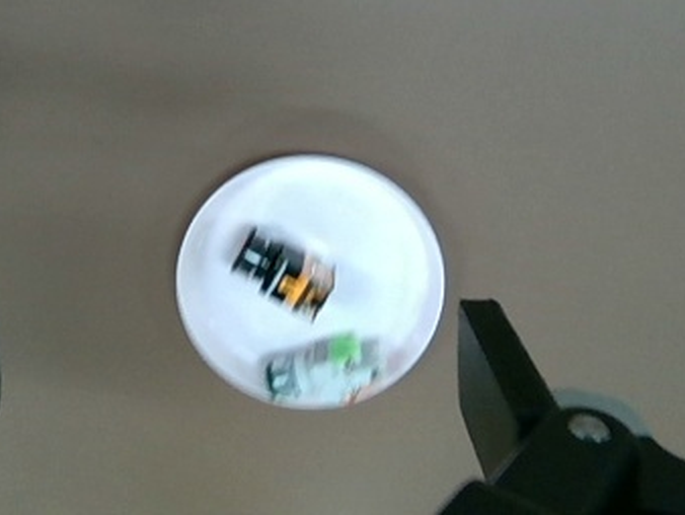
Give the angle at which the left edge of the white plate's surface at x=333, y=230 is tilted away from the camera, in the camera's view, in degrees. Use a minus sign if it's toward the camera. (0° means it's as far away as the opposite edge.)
-1
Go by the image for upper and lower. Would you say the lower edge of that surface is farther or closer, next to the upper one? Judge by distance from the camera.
farther
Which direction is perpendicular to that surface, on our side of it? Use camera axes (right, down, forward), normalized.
(0.02, 0.45, -0.89)
